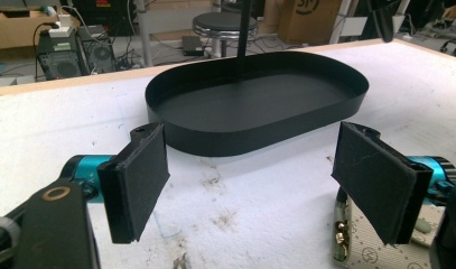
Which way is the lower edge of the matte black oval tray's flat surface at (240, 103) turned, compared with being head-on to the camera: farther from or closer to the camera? closer
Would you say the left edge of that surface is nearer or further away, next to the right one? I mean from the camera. nearer
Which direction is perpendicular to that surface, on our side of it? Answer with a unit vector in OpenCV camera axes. (0.08, -0.78, -0.63)
